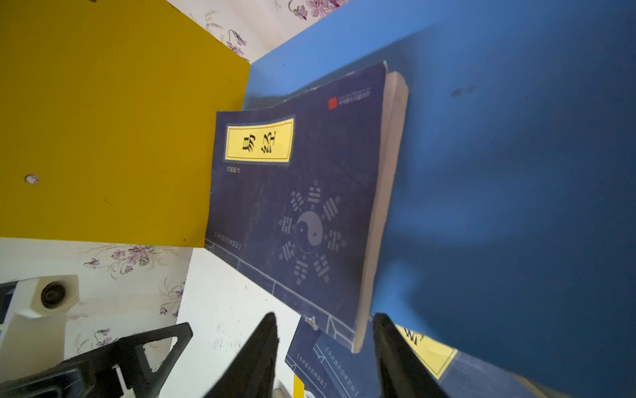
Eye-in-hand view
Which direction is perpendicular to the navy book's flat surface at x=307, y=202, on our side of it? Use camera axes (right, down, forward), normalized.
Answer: (-0.67, -0.10, -0.73)
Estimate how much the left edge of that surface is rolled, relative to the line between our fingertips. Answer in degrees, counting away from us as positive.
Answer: 42
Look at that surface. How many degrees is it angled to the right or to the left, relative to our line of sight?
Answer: Left by 45 deg
